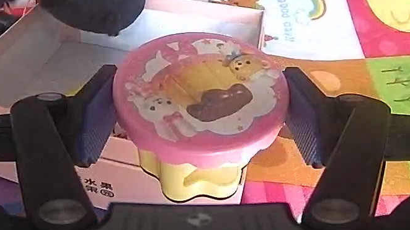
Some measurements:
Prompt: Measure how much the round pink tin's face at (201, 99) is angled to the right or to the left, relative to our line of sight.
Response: 0°

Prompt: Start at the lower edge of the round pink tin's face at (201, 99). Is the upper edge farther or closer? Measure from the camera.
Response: farther

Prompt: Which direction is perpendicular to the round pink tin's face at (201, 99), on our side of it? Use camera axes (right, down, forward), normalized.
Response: [0.01, -0.63, -0.77]

